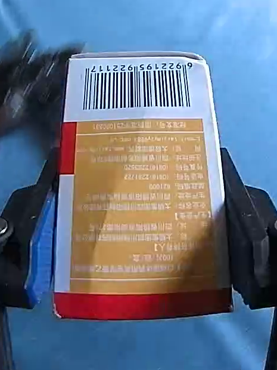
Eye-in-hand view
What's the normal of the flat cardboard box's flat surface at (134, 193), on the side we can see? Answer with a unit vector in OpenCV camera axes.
[-0.02, -0.28, -0.96]
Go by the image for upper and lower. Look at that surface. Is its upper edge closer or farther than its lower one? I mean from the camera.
farther
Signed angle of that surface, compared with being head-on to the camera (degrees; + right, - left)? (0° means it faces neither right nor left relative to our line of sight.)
-2
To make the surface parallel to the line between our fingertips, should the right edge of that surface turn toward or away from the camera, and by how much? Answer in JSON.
{"turn": "away", "degrees": 2}
